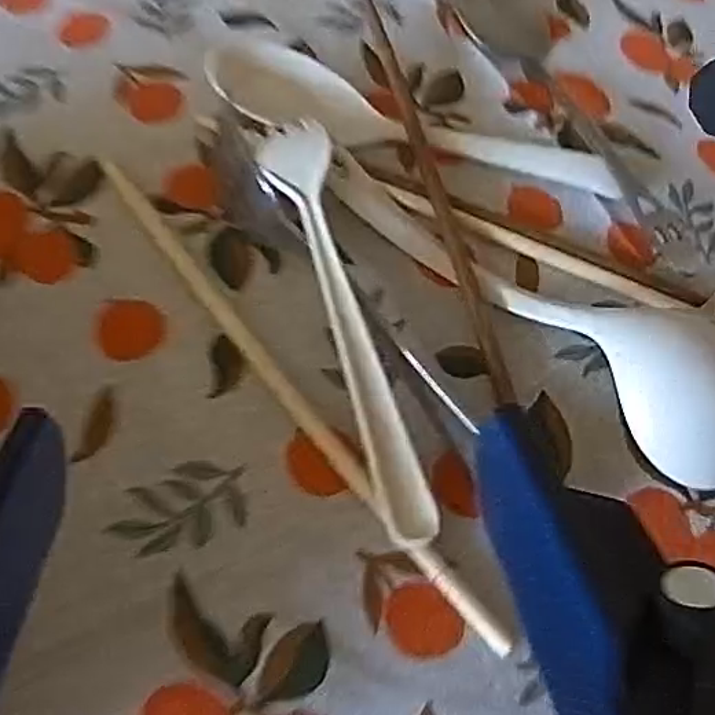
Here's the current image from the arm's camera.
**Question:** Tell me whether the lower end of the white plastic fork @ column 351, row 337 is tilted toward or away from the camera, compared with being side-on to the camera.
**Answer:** Toward.

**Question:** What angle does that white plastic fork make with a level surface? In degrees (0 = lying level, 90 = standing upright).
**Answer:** 14°.

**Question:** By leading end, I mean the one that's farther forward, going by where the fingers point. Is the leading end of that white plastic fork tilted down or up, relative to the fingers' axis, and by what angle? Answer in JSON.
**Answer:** {"direction": "up", "degrees": 52}

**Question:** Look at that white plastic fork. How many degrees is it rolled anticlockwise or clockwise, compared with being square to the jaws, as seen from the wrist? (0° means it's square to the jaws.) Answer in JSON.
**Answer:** {"direction": "anticlockwise", "degrees": 20}

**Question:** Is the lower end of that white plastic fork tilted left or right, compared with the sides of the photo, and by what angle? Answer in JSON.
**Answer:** {"direction": "right", "degrees": 18}

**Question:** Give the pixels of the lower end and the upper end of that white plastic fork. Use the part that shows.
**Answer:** column 418, row 547 and column 283, row 127

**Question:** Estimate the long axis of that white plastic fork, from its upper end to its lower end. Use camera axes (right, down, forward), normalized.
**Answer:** x=0.30, y=0.94, z=-0.18

